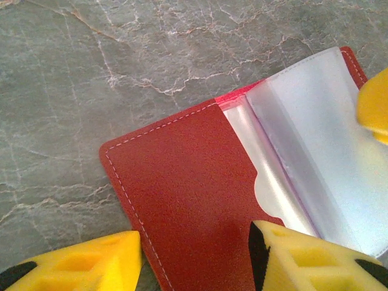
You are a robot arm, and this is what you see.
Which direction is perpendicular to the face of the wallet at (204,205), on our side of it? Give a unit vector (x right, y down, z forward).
[0.22, -0.17, -0.96]
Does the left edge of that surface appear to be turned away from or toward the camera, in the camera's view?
Toward the camera.
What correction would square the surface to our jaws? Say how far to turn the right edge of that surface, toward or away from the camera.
Turn it 13 degrees toward the camera.
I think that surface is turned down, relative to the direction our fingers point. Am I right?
Nope.
